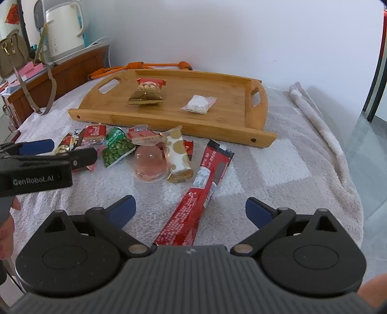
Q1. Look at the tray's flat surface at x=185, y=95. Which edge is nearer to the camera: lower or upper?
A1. Lower.

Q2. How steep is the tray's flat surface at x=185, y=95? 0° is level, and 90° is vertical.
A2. 3°.

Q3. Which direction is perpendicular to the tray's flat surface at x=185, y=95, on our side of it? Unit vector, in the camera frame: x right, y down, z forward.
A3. x=0.01, y=-0.72, z=-0.69

